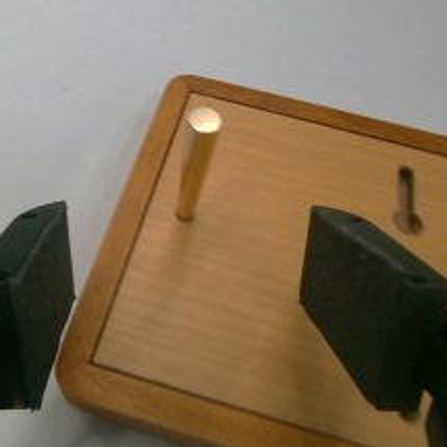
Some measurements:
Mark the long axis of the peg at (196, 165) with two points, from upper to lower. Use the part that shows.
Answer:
(210, 107) and (182, 219)
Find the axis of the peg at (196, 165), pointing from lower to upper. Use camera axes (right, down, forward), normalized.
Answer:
x=0.20, y=-0.48, z=-0.85
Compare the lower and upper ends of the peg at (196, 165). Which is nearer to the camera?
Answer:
The upper end
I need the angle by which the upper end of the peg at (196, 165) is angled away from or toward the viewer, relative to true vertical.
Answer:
5° toward the viewer
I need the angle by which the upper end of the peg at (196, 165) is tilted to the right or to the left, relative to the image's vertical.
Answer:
14° to the right
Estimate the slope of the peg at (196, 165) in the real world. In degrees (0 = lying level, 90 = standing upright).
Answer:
85°
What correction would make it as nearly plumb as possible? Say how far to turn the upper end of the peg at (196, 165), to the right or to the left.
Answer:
Turn it 2° to the left
